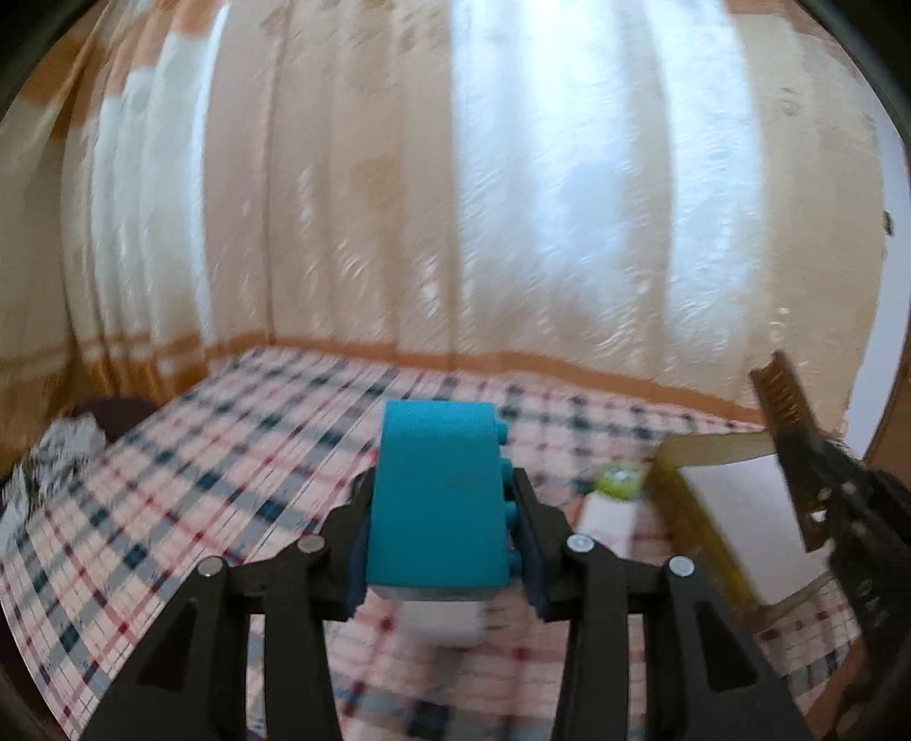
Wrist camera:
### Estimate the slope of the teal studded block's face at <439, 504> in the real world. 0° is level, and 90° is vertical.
20°

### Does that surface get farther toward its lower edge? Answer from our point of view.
no

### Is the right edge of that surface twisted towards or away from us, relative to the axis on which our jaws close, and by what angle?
towards us by 1°

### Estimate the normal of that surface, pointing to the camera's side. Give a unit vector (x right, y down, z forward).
[0.01, -0.70, -0.71]

